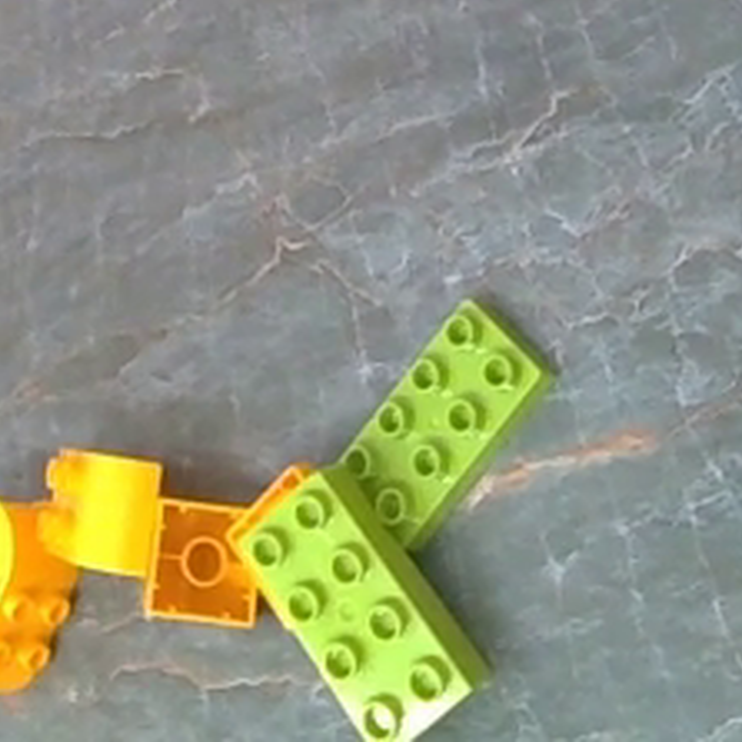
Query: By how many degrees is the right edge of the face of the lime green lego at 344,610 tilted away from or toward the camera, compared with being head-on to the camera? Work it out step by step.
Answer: Normal (right, down, forward): x=-0.35, y=0.03, z=-0.94
Result: 22° toward the camera
